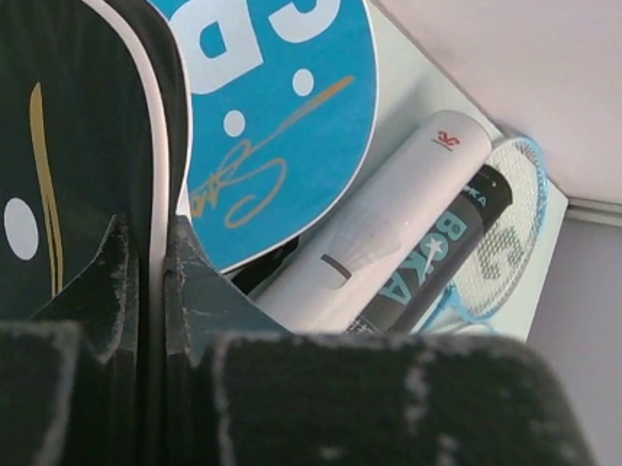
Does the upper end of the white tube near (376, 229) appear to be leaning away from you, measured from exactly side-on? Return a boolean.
True

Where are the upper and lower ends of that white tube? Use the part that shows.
(469, 117) and (287, 333)

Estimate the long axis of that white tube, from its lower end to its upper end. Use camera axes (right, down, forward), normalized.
x=0.58, y=-0.65, z=0.49

